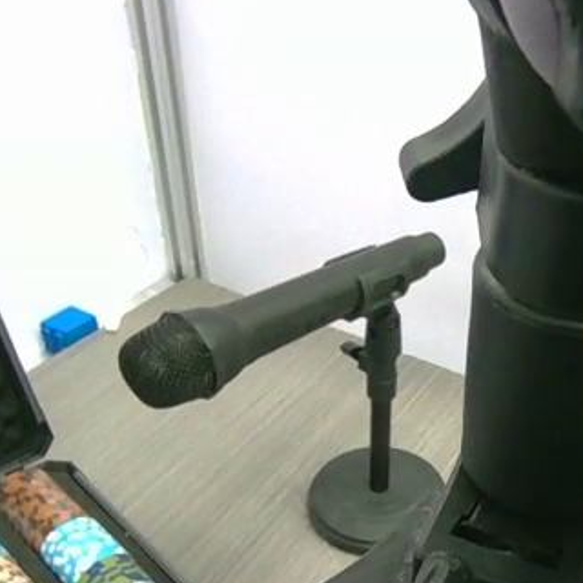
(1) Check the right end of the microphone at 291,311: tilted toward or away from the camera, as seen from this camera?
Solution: away
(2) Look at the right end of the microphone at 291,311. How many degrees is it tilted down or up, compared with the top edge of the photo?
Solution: 24° up
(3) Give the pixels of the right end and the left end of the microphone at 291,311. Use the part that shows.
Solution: 443,245 and 126,384
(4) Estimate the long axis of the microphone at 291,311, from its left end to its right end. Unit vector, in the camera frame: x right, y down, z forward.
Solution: (0.72, -0.32, 0.62)
